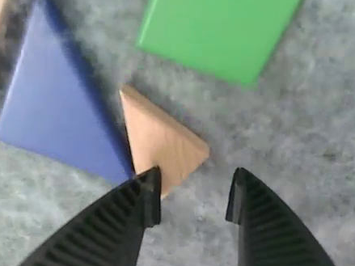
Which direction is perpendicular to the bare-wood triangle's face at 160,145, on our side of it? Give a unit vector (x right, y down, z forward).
(-0.06, 0.47, -0.88)
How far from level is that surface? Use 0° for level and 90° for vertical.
1 degree
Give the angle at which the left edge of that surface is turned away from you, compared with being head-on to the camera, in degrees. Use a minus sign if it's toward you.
6
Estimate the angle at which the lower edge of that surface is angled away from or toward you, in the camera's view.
30 degrees away from me
